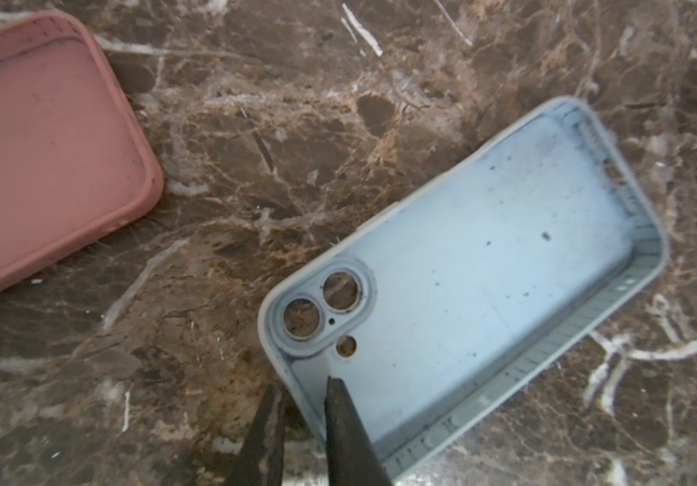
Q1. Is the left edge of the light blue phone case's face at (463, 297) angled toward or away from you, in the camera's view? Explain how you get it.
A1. Normal (right, down, forward): (0.22, -0.10, -0.97)
Result: toward

